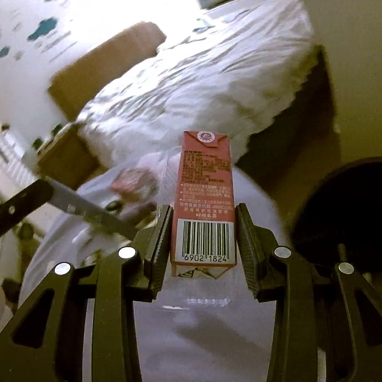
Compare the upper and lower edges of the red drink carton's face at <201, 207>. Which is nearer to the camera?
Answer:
the lower edge
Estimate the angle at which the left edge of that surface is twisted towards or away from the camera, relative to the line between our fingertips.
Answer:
towards the camera by 8 deg
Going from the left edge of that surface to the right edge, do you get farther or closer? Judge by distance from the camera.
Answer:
farther
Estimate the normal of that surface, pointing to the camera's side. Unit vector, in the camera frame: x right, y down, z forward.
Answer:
(0.10, -0.50, -0.86)
